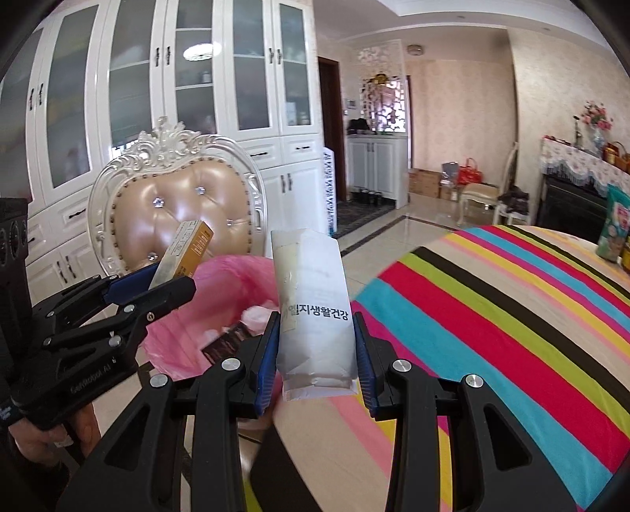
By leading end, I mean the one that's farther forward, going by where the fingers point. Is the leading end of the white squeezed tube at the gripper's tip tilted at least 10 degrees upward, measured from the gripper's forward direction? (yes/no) Yes
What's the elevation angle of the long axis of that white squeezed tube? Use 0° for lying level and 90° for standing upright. 19 degrees
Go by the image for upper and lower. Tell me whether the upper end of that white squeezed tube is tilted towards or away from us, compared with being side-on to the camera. Away
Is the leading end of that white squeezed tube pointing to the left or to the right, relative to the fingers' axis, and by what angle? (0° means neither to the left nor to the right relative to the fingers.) Left by 5 degrees
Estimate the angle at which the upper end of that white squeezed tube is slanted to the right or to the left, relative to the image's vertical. Left by 5 degrees
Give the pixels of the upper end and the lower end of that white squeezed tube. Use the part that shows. (x=306, y=227) and (x=320, y=398)
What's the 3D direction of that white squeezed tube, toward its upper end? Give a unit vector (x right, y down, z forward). [-0.07, -0.74, 0.67]
